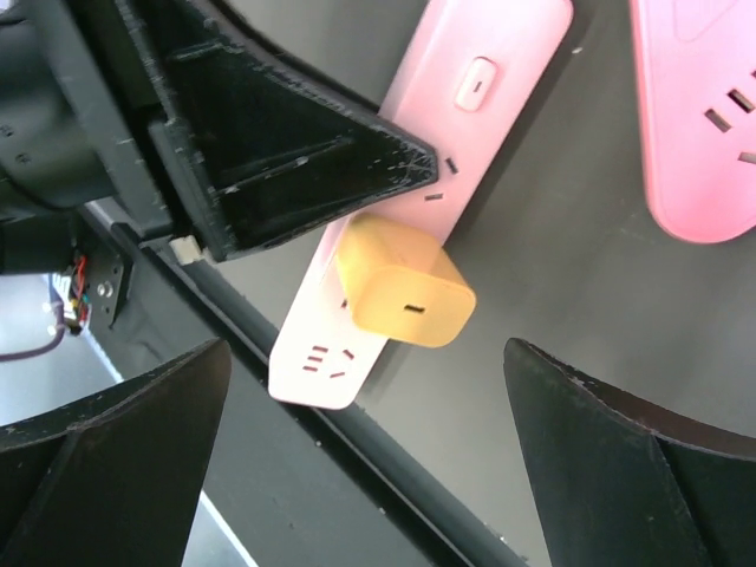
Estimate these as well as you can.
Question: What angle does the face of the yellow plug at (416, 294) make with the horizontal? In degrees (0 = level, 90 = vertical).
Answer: 48 deg

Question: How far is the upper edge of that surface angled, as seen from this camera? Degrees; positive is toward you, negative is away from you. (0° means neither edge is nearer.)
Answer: 31

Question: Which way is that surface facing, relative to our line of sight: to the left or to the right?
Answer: right

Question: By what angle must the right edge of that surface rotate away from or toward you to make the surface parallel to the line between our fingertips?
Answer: turn it 6 deg toward me

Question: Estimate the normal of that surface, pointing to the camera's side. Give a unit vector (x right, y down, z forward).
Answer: [0.11, 0.49, -0.87]

